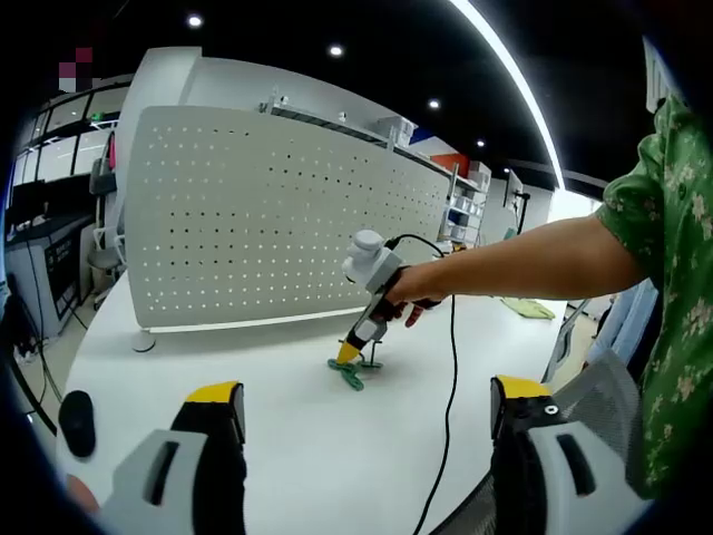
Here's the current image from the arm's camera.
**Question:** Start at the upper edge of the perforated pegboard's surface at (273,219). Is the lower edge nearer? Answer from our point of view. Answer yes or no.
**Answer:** no

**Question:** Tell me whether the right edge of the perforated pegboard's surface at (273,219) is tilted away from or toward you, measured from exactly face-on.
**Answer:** away

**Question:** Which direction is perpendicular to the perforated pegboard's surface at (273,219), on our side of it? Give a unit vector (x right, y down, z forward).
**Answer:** (0.56, 0.33, -0.76)

